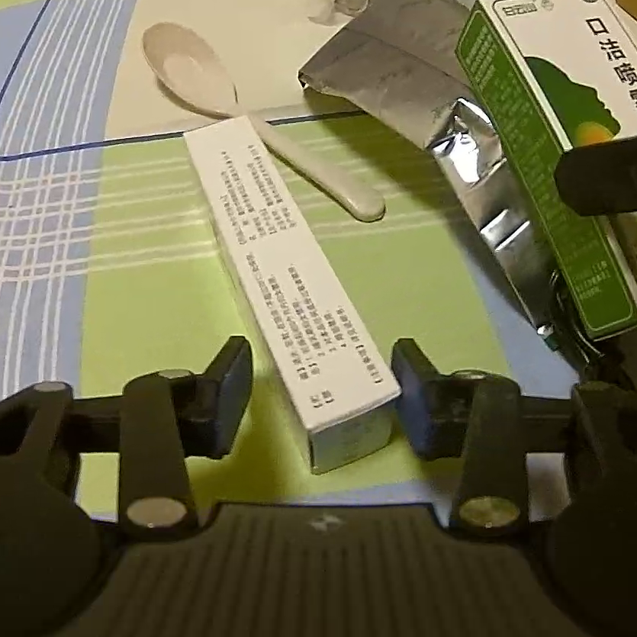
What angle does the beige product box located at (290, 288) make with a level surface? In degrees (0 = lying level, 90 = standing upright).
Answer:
2°
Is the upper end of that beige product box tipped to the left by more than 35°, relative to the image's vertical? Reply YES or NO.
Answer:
NO
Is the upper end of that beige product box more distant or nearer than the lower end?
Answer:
more distant
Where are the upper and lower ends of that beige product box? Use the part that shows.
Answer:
(213, 121) and (370, 452)
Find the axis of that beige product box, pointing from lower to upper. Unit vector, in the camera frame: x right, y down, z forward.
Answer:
(-0.38, -0.78, 0.49)
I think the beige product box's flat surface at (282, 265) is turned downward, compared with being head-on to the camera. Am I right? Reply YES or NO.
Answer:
NO
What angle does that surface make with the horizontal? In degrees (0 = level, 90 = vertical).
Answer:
4°
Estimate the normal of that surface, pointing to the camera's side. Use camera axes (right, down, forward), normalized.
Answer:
(-0.08, -0.51, -0.86)
